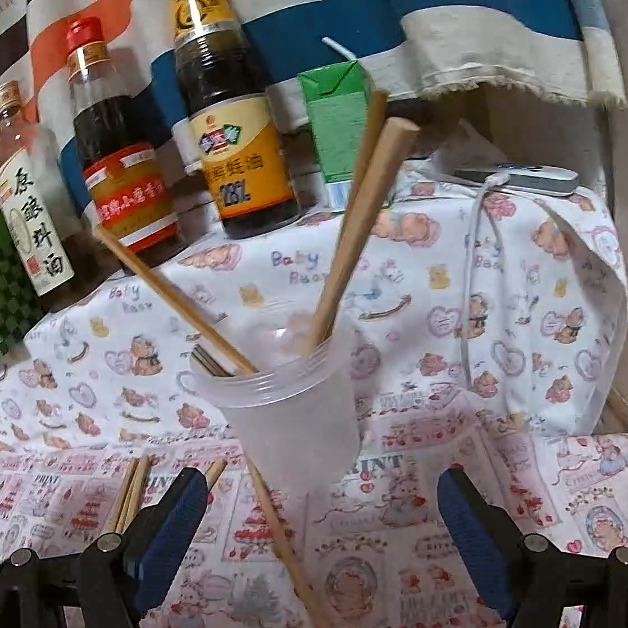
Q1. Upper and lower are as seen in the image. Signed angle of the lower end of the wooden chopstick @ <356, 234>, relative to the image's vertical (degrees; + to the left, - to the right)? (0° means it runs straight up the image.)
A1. 22

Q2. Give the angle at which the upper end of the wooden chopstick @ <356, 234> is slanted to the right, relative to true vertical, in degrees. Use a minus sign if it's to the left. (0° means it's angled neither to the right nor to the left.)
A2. 26

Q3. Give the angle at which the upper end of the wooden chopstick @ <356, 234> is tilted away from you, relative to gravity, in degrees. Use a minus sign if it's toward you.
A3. -32

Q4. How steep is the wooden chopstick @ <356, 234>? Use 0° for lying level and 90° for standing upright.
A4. 51°

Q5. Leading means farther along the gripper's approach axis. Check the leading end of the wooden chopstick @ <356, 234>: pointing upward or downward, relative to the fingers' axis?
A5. Down

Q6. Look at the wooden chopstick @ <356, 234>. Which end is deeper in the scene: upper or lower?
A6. Lower

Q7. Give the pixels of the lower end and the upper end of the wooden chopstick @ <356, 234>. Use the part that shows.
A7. <309, 352> and <403, 118>

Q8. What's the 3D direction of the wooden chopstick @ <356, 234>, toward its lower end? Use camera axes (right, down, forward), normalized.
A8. [-0.19, 0.56, 0.80]

